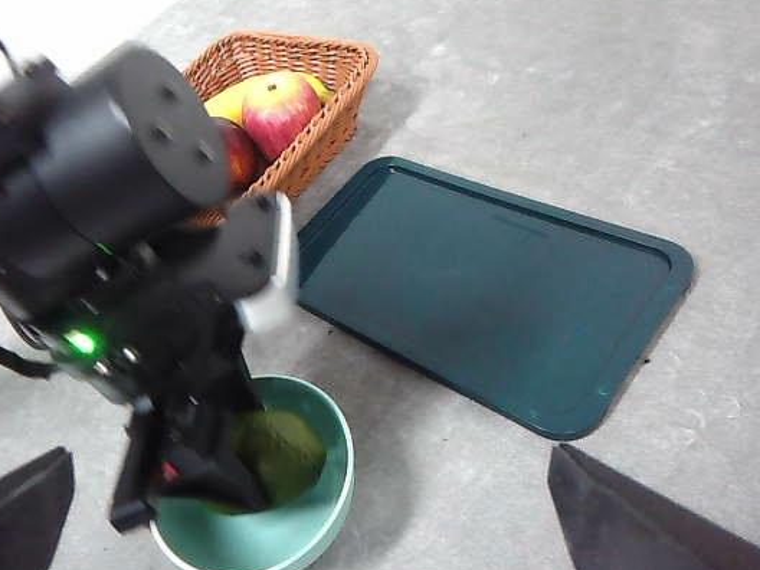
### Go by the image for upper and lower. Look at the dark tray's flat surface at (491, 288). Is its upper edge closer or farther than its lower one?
Farther.

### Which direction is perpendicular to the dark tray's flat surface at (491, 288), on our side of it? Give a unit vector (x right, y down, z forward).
(-0.20, -0.63, -0.75)

